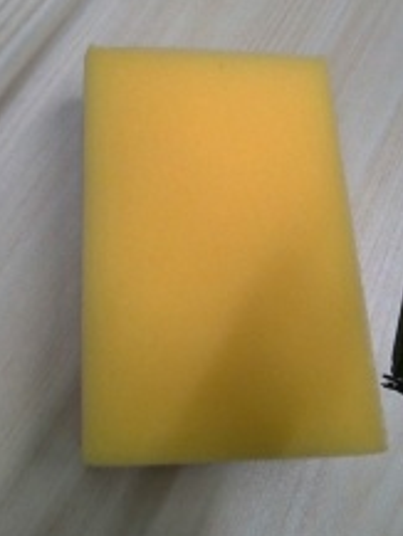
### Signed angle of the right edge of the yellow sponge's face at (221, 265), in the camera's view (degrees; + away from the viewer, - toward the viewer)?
15

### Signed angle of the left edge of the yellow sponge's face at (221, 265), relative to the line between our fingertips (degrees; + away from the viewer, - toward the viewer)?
-6

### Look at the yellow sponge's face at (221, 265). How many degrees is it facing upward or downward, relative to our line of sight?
upward by 16°

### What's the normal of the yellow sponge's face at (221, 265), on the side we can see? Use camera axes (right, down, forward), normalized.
(0.21, -0.26, -0.94)

